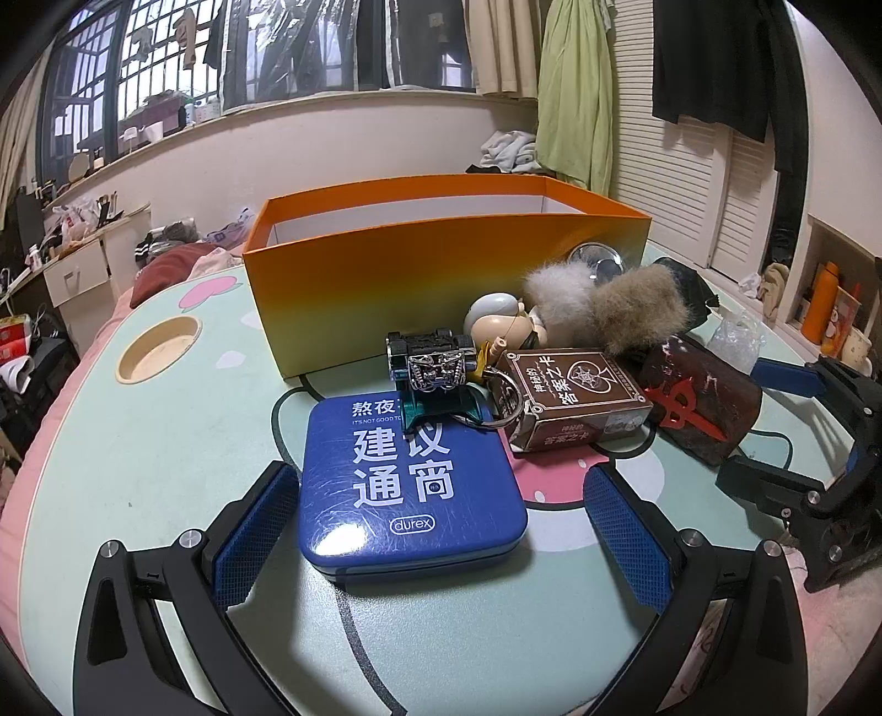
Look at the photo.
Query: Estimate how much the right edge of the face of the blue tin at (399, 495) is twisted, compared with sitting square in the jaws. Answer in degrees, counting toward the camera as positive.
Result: 0
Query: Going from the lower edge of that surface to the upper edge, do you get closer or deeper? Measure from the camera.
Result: Deeper
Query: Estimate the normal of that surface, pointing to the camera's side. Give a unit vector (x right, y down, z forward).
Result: [0.01, -0.76, -0.65]
